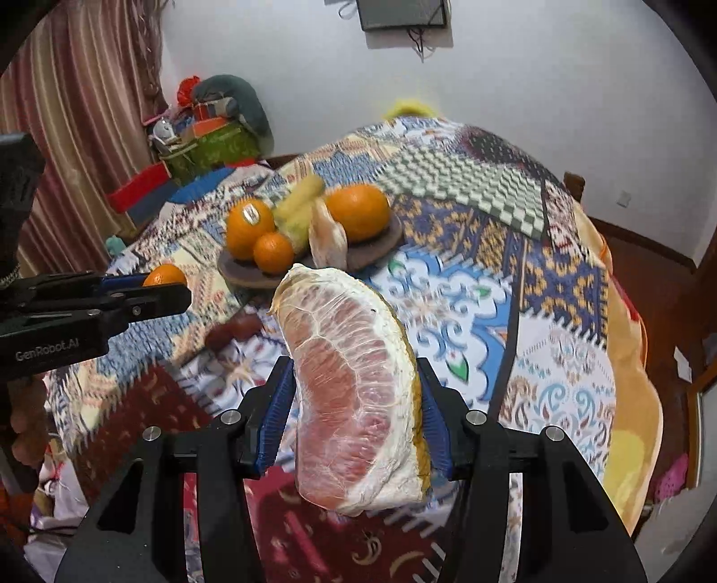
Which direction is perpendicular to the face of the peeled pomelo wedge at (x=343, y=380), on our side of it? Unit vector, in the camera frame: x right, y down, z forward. x=-0.35, y=-0.53, z=-0.77
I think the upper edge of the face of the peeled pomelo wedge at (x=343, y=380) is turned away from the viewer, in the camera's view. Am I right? Yes
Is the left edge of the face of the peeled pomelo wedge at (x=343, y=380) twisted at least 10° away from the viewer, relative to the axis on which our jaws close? Yes
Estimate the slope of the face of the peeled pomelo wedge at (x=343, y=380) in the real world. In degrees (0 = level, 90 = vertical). 18°
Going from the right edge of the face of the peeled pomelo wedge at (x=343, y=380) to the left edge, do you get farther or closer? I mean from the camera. Farther
